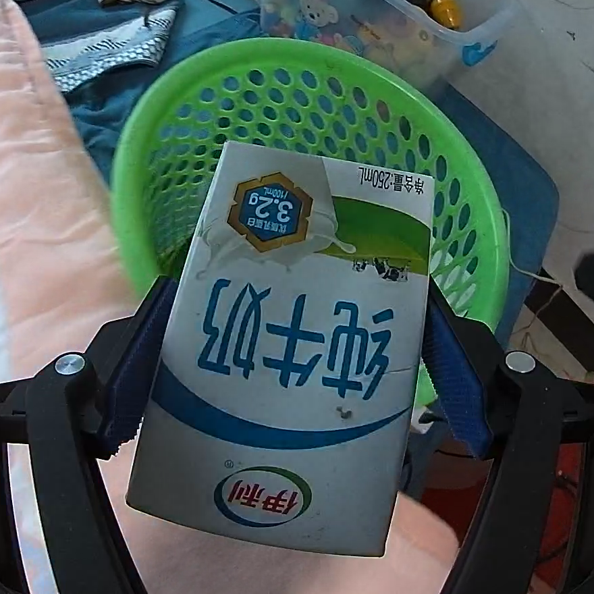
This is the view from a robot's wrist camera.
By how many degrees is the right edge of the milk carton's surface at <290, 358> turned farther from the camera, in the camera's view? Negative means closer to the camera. 1
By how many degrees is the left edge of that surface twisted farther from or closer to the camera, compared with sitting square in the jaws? 0°
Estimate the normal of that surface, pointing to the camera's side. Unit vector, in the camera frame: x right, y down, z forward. x=0.03, y=-0.24, z=-0.97
